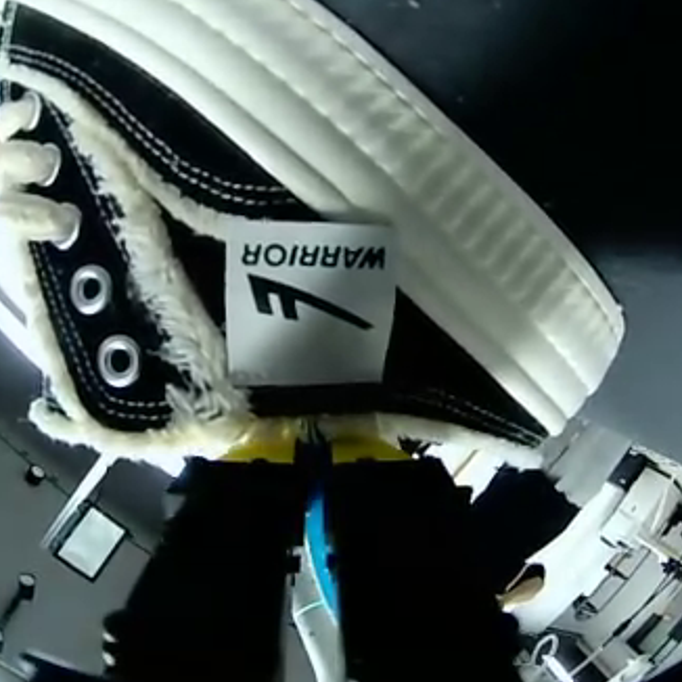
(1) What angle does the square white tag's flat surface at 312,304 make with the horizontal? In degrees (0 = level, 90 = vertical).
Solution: 79°
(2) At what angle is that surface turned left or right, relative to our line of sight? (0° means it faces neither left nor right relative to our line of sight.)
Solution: right by 1°
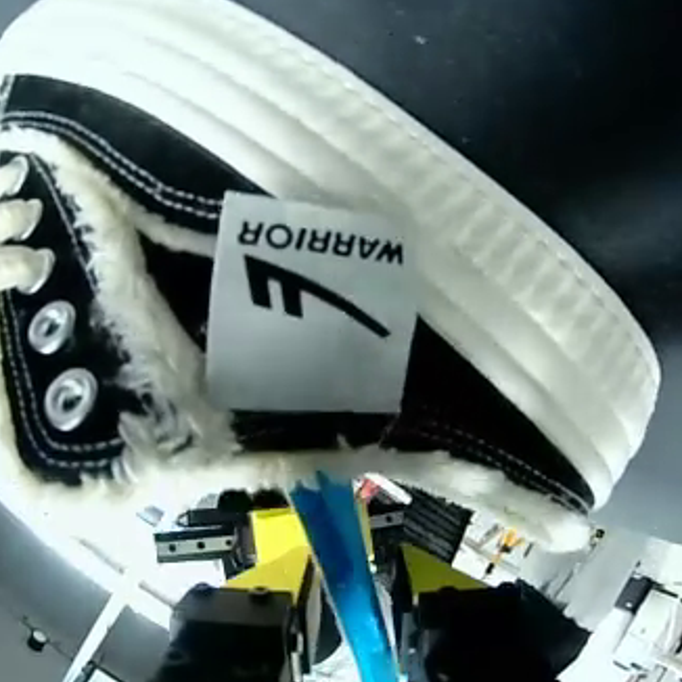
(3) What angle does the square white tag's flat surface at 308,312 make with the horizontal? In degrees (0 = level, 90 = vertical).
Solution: 81°
